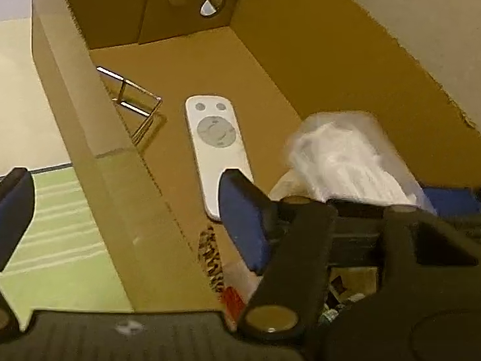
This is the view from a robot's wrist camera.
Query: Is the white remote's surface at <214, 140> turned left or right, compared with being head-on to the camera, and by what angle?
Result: right by 17 degrees
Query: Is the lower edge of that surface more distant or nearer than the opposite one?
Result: nearer
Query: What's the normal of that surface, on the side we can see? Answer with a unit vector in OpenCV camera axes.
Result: x=0.28, y=-0.53, z=-0.80
